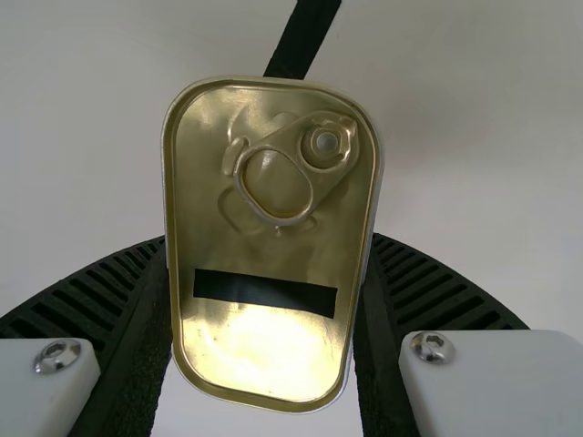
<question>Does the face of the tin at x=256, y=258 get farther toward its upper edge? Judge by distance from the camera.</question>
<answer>no</answer>
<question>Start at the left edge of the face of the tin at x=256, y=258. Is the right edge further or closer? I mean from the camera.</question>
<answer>closer</answer>
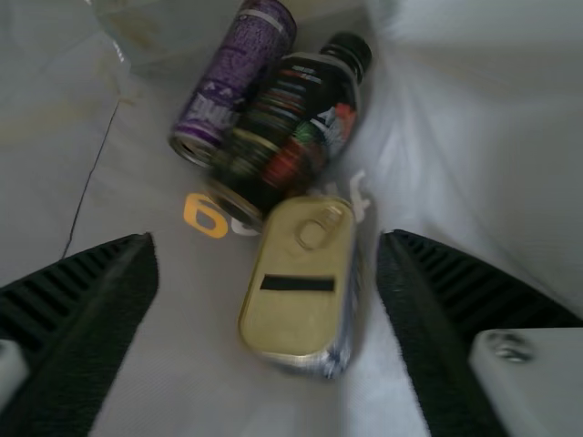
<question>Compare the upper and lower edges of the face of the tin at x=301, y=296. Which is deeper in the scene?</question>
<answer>the upper edge</answer>
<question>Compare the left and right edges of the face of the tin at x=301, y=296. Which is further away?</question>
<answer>the left edge</answer>
